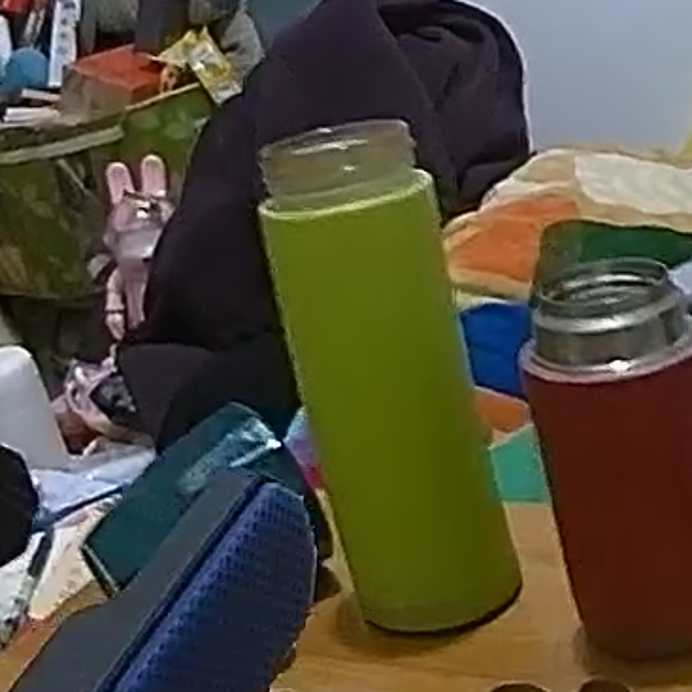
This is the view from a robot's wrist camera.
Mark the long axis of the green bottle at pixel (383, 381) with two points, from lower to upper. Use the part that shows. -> (454, 629) and (327, 129)
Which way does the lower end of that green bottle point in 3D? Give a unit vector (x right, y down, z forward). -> x=0.23, y=0.93, z=0.28
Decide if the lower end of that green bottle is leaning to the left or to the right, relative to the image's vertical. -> Right.
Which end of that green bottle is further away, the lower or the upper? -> Lower.
